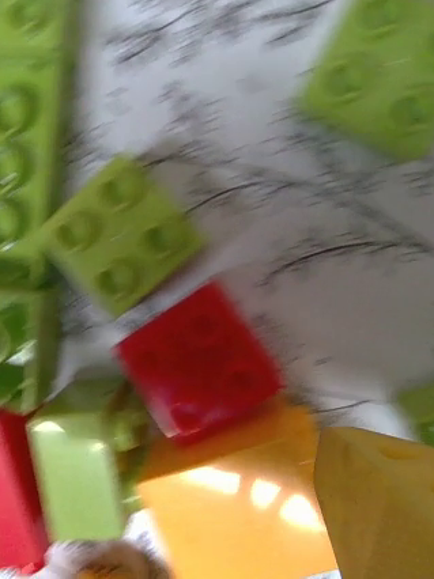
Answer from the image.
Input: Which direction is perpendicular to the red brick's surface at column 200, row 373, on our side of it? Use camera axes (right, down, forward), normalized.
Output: x=-0.07, y=0.05, z=-1.00
